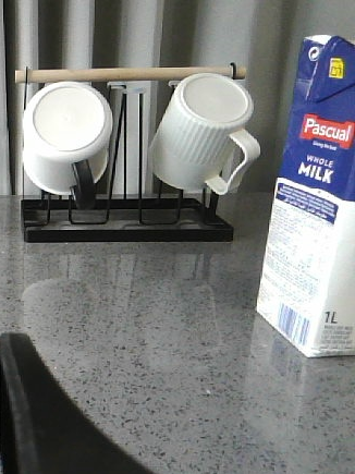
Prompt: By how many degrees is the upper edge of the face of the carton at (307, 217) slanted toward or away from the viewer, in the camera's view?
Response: 1 deg away.

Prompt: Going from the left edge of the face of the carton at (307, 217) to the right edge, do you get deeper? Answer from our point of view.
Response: No.

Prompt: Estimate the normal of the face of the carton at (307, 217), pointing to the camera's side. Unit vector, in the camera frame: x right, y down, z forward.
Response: x=-0.91, y=0.00, z=-0.41

